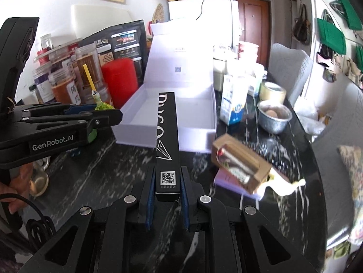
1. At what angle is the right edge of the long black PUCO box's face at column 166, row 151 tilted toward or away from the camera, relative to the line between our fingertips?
Toward the camera by 4°.
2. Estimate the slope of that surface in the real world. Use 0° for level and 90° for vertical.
10°.
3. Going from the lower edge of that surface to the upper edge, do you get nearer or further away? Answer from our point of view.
Further away.
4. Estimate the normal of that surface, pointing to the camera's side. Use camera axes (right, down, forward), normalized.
(0.01, -0.62, -0.78)
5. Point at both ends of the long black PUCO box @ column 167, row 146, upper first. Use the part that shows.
column 166, row 92 and column 169, row 201
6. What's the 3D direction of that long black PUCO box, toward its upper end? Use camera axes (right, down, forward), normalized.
(-0.08, -0.78, 0.62)
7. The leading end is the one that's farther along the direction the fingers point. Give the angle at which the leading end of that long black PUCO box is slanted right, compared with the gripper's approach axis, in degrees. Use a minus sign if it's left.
-1
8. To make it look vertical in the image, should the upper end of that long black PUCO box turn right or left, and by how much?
Turn it right by 1°.
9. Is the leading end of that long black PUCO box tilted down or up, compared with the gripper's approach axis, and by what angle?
Up by 35°.
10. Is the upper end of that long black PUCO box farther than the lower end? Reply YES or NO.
YES
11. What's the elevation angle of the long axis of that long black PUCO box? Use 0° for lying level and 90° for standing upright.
10°.
